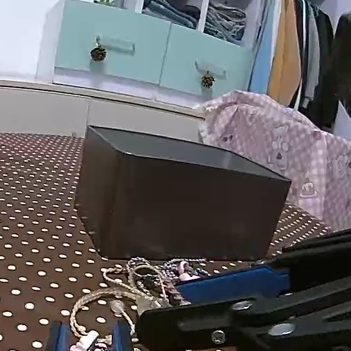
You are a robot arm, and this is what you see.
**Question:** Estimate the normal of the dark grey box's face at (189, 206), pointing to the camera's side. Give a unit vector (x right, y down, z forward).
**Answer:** (0.44, 0.30, -0.85)

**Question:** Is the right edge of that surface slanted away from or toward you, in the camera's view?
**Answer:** away from me

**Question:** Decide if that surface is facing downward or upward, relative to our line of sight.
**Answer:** downward

